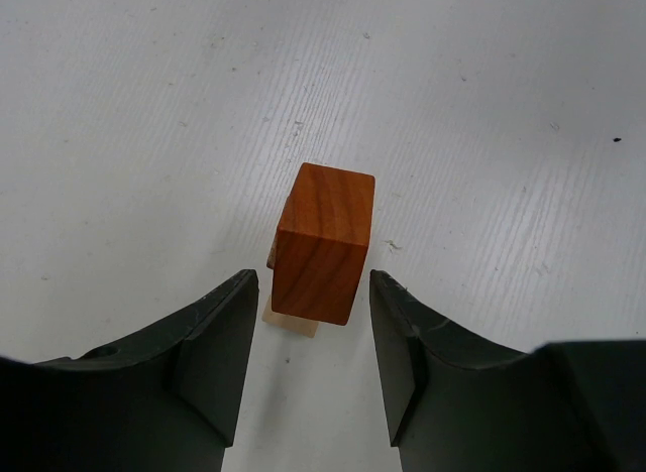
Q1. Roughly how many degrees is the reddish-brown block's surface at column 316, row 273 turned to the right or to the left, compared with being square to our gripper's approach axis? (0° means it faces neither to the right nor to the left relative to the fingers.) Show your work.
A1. Normal (right, down, forward): [-0.13, 0.60, -0.79]
Fingers: [0.00, -0.78, 0.63]
Result: 7° left

